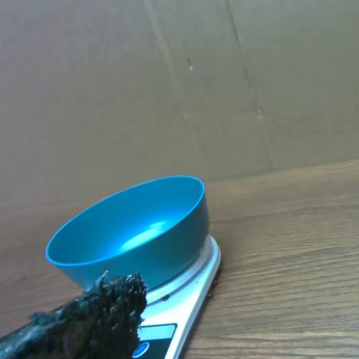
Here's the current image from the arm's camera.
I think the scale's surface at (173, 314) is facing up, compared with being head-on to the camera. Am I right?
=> Yes
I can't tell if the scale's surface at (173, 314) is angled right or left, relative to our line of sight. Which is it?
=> Left
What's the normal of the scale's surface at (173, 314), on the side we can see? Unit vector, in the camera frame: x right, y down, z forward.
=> (-0.32, -0.86, -0.40)
